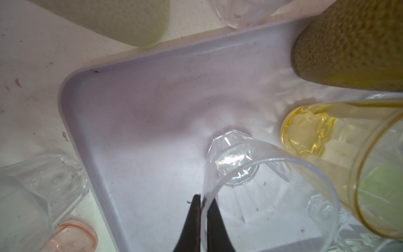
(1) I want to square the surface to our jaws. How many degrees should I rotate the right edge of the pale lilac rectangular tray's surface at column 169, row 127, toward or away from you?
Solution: Turn it toward me by 3 deg
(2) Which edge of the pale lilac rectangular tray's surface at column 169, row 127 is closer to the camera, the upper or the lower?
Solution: Upper
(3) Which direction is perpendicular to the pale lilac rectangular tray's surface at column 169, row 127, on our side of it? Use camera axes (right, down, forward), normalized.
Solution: [0.06, 0.22, -0.97]
